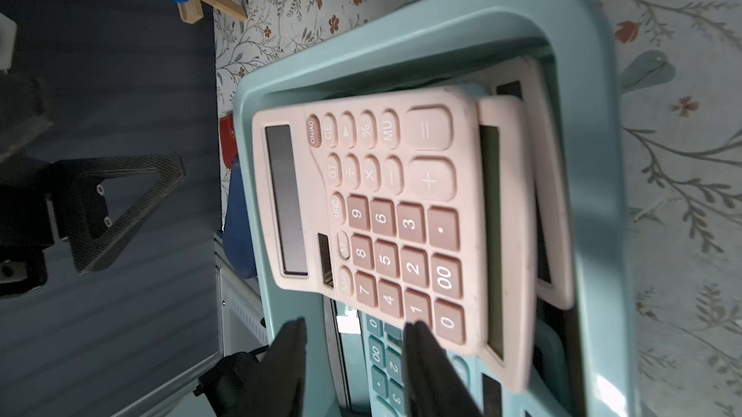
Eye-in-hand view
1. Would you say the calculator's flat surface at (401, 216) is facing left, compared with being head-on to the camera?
yes
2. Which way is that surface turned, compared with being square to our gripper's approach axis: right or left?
left
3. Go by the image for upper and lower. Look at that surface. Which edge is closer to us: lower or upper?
upper
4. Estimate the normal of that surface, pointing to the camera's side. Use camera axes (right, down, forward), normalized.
[-0.61, 0.31, -0.73]
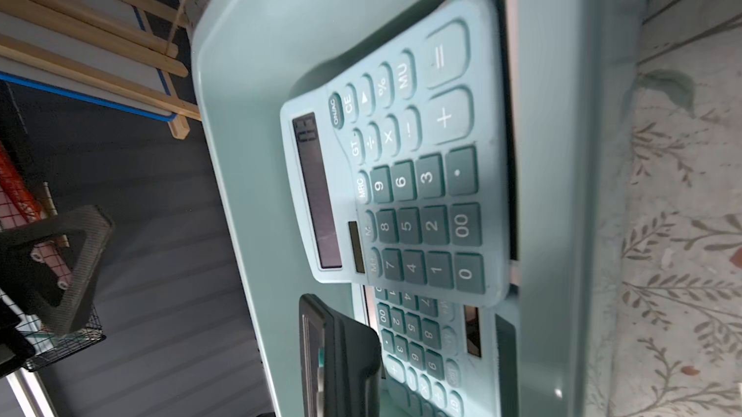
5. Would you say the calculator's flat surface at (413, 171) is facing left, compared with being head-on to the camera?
yes
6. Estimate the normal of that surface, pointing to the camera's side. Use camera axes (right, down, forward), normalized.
[-0.74, 0.18, -0.65]
